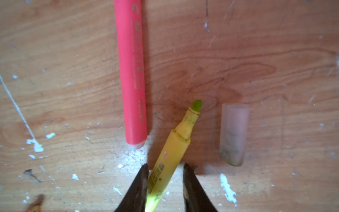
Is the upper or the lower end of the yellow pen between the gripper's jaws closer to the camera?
Upper
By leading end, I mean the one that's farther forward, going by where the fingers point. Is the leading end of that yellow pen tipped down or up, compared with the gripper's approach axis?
Up
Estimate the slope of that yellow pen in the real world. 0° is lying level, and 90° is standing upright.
9 degrees
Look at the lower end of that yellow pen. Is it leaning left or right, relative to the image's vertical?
Left
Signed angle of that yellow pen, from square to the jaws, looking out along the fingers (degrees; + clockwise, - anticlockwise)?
27
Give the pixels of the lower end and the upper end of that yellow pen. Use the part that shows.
(144, 210) and (199, 99)
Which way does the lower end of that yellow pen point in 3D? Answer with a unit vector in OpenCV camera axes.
(-0.44, 0.89, 0.13)
